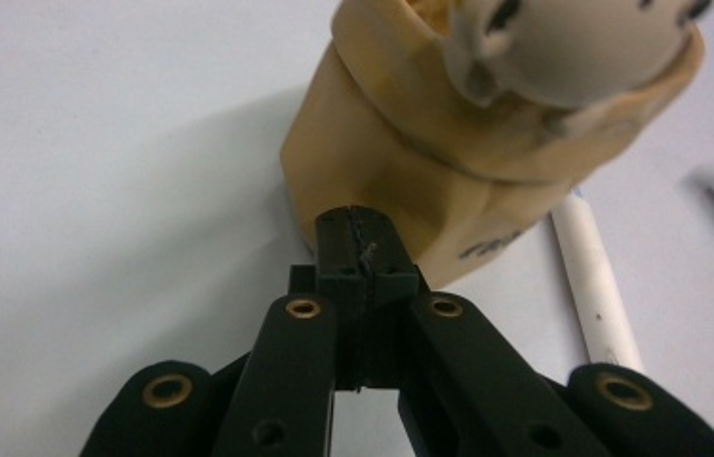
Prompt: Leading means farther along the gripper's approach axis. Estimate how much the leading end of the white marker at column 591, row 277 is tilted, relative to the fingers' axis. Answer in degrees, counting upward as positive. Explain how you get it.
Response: Ends: upper column 565, row 192; lower column 620, row 371
Axis, lower to upper (right, down, forward): (0.01, -0.86, 0.52)
Fingers: (-0.11, -0.30, 0.95)
Result: 42

